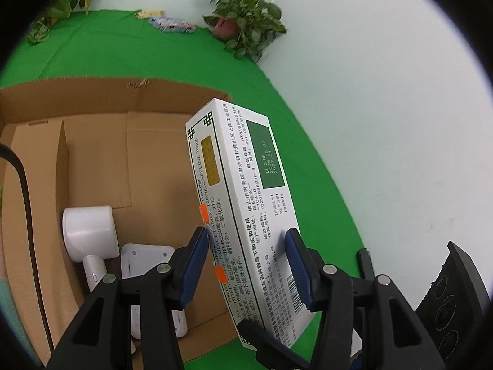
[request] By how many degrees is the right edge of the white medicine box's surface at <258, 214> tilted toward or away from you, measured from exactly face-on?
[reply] Away from me by 46 deg.
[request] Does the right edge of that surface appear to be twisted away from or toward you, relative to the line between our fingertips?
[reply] Away from me.
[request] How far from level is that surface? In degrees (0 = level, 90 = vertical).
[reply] 15 deg.
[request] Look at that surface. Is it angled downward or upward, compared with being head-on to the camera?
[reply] Upward.
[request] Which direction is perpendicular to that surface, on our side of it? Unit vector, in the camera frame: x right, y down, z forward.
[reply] (0.67, -0.24, -0.70)
